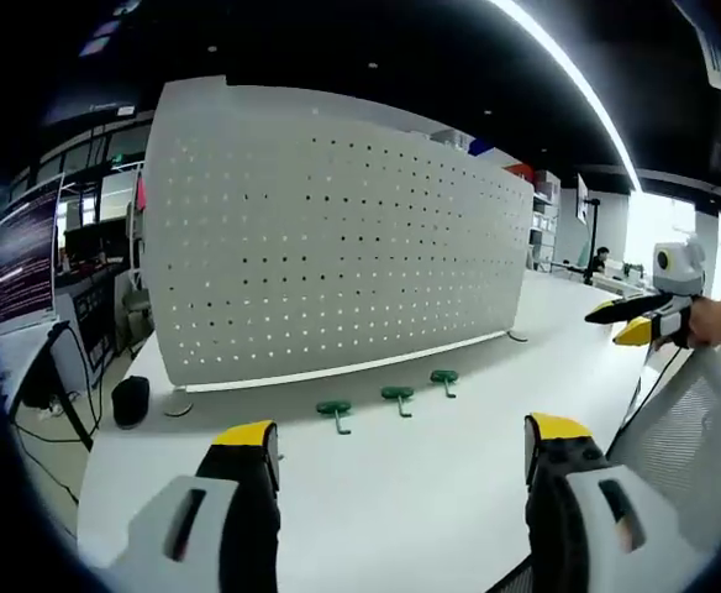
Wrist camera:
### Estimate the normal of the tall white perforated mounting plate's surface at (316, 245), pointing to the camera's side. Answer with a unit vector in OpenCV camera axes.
x=0.39, y=0.28, z=-0.88

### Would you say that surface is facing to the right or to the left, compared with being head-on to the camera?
To the right

